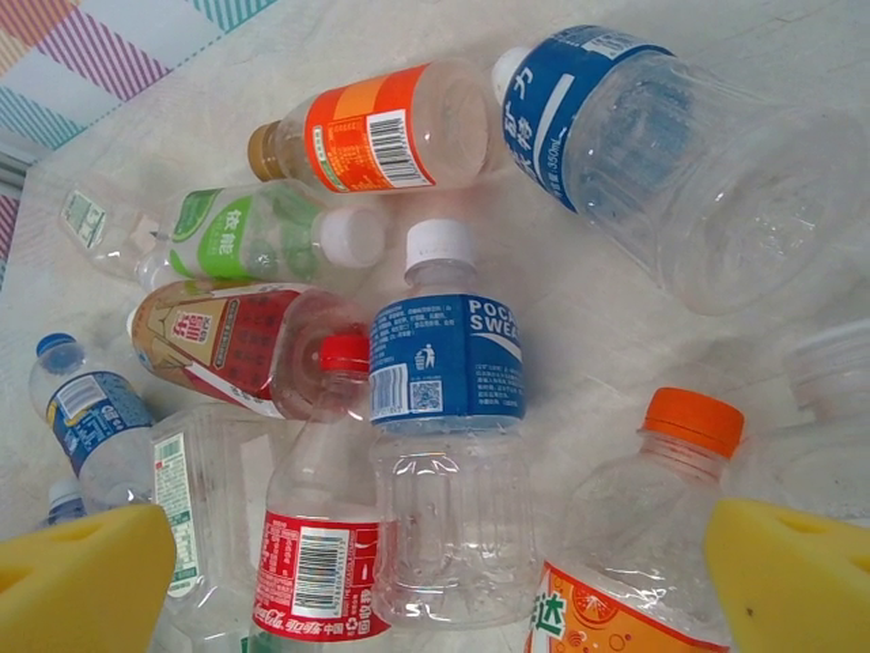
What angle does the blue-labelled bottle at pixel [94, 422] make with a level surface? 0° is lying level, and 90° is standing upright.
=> 0°
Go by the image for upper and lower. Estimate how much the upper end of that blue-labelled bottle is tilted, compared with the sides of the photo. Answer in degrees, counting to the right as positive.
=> -30
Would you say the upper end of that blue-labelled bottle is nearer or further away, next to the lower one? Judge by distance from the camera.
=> further away
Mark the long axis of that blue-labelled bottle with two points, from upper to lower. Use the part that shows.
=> [44, 336] and [142, 504]
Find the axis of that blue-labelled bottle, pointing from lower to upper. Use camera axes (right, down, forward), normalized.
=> [-0.69, -0.44, 0.58]
